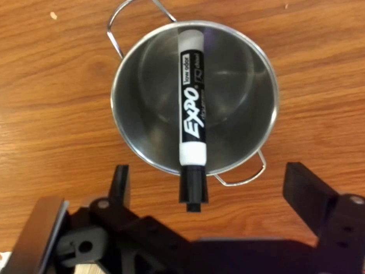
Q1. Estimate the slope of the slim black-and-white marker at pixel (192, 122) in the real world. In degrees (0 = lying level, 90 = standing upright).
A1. 39 degrees

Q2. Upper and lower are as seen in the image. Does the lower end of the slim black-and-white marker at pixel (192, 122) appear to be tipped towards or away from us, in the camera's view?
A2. Towards

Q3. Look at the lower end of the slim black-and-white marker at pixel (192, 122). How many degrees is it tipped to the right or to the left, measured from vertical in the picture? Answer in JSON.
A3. {"direction": "right", "degrees": 1}

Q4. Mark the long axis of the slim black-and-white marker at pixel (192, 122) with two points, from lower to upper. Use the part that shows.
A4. (193, 211) and (191, 29)

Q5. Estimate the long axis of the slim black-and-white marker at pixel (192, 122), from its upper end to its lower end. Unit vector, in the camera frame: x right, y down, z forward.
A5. (0.01, 0.98, -0.21)

